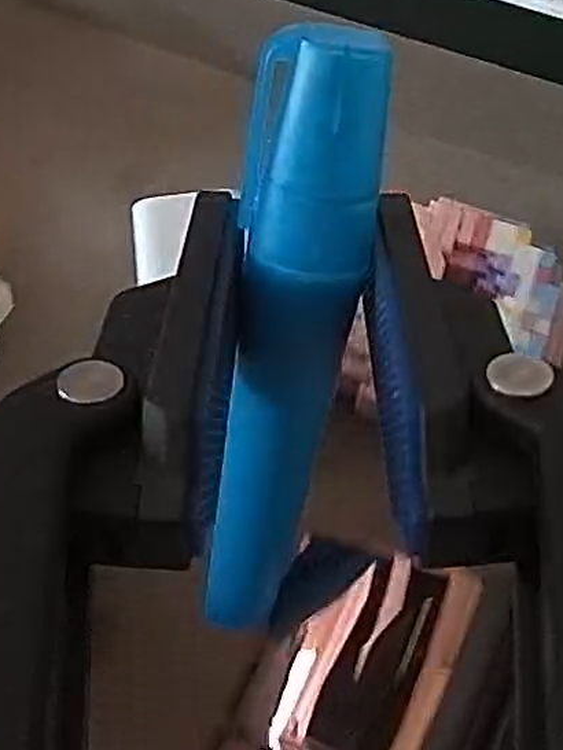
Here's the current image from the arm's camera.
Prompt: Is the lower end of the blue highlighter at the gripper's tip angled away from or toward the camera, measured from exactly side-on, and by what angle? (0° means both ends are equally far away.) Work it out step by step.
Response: Ends: lower <237, 629>; upper <344, 28>
Axis, upper to lower (right, down, forward): (-0.14, 0.83, 0.54)
Result: Away from the camera by 35 deg.

